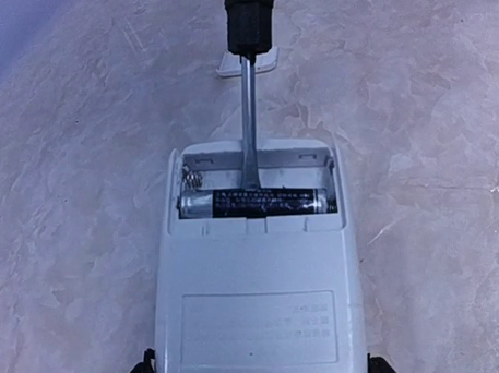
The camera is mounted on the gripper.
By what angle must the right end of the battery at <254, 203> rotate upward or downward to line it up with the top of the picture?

Turn it 2 degrees down

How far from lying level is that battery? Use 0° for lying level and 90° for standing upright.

18 degrees

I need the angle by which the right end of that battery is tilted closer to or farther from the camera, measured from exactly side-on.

3 degrees farther

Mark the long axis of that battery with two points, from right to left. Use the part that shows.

<329, 201> and <179, 205>

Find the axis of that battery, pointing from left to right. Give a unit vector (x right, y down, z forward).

[1.00, -0.03, 0.04]

